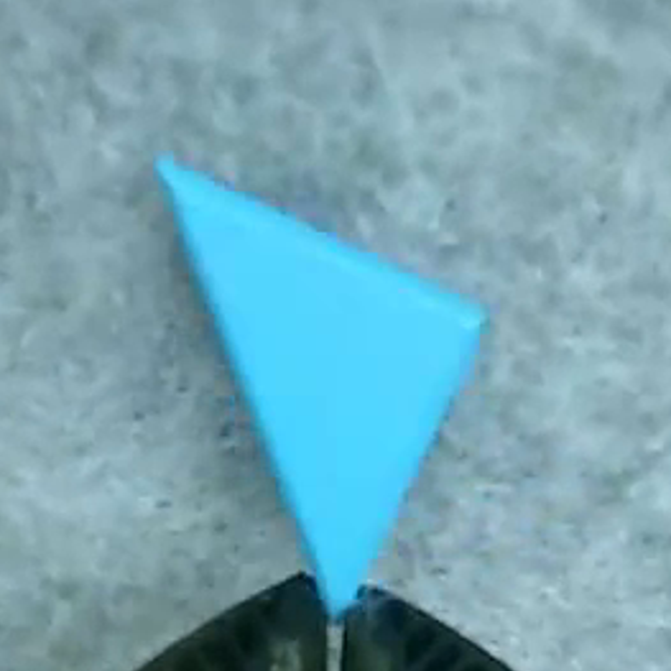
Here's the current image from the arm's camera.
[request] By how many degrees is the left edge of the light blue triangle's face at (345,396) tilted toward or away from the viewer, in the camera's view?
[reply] Away by 4°.
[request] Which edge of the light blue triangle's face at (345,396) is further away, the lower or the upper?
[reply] Lower.
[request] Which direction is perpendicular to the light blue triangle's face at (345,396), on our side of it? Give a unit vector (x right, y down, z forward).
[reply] [-0.07, 0.31, -0.95]
